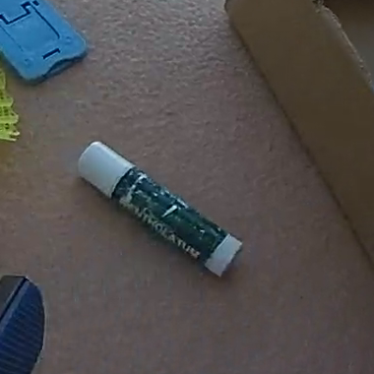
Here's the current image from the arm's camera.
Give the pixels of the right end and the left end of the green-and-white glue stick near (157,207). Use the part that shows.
(233,260) and (82,153)

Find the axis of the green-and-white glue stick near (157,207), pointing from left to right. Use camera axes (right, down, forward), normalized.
[0.82, 0.56, -0.13]

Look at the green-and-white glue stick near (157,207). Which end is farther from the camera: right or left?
Left

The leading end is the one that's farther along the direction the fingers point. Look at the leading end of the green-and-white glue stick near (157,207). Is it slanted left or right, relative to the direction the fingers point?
Left

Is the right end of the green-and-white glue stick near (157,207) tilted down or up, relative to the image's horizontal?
Down

